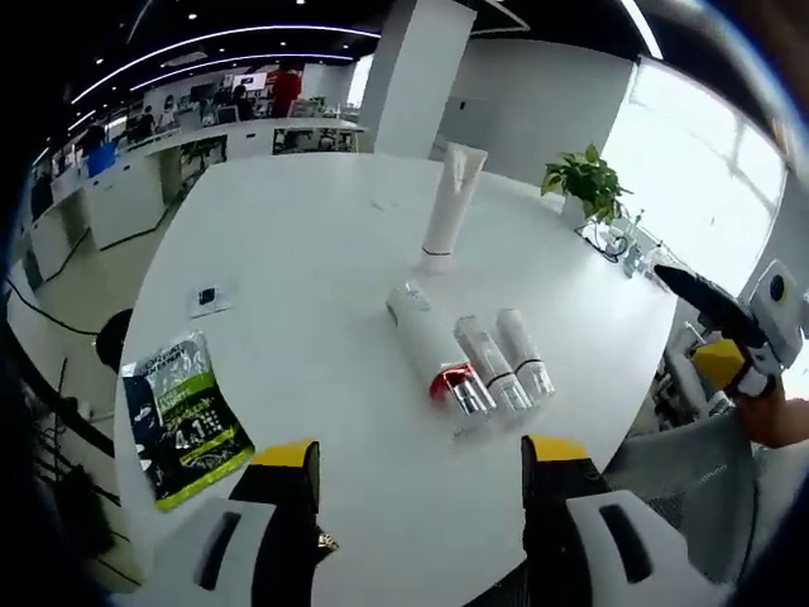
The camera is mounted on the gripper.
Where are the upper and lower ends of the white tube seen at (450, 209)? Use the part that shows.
(468, 146) and (431, 272)
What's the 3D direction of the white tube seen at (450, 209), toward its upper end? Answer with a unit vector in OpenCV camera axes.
x=0.18, y=-0.76, z=-0.62
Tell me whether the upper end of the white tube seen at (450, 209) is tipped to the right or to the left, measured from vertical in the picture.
Right
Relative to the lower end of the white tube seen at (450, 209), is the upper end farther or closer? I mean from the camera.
Closer
